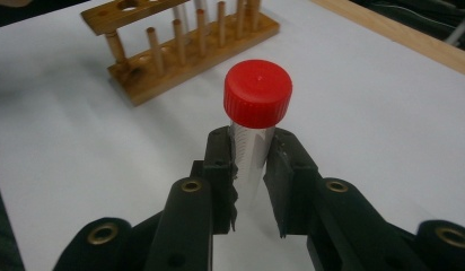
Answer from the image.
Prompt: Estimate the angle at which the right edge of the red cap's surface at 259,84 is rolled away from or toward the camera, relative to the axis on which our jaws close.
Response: 0°

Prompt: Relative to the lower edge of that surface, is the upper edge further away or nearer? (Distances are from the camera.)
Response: Further away

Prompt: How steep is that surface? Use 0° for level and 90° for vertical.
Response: 4°

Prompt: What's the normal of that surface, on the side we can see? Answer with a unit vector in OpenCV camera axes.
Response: [0.04, -0.53, -0.85]

